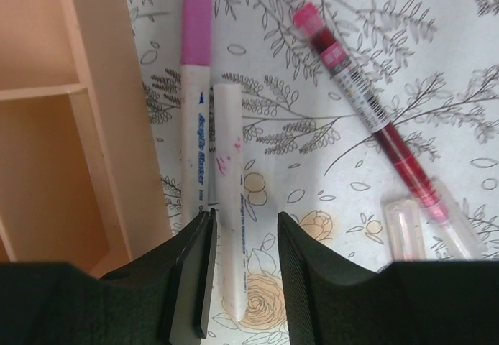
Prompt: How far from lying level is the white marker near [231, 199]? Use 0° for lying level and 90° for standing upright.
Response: 2 degrees

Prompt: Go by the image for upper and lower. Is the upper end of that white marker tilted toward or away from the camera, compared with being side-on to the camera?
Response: toward

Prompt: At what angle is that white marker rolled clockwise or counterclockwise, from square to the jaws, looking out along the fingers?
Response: counterclockwise by 2 degrees

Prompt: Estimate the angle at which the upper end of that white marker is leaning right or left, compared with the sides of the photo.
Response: left by 2 degrees

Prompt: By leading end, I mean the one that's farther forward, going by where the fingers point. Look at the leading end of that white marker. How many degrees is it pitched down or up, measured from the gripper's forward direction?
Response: up by 56 degrees

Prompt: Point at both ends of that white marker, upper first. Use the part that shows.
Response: [226, 84] and [236, 320]

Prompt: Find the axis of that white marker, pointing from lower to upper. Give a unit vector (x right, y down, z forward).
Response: x=-0.02, y=-0.96, z=-0.27

